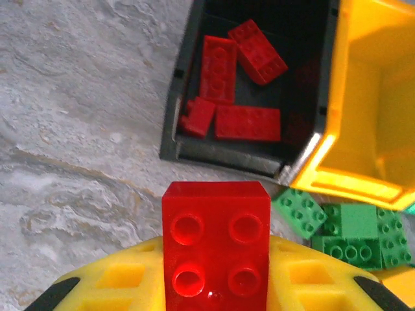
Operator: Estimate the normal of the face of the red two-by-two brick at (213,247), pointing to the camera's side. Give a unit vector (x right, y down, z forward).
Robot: (-0.01, 0.07, -1.00)
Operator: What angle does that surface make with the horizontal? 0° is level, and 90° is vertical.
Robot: 15 degrees
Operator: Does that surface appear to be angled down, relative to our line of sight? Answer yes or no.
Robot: yes
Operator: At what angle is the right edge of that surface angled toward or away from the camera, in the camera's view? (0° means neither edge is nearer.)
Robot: 1 degree away from the camera
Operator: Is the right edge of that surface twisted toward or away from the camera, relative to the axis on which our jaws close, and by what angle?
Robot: 1 degree away from the camera
